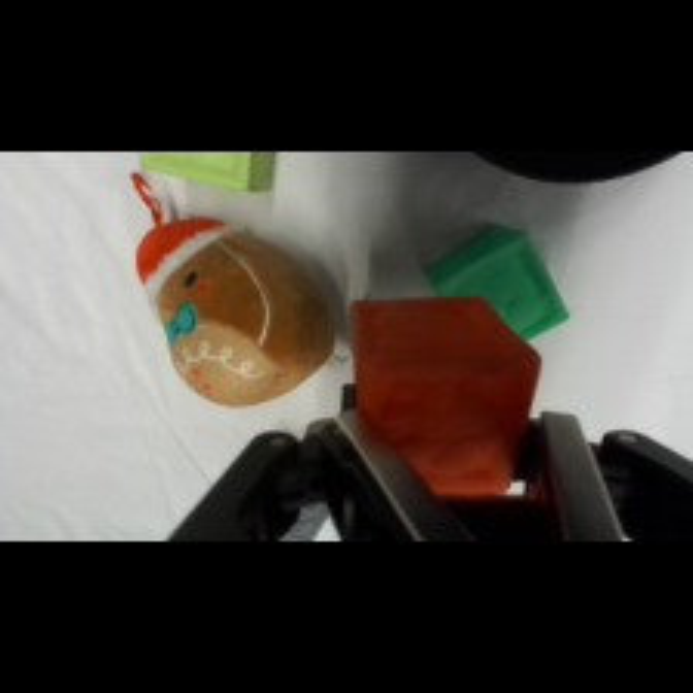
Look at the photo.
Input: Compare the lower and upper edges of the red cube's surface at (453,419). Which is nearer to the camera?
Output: upper
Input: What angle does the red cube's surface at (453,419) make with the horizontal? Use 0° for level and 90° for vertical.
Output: 4 degrees
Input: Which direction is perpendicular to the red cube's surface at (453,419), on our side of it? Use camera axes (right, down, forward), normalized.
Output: x=0.00, y=0.37, z=-0.93
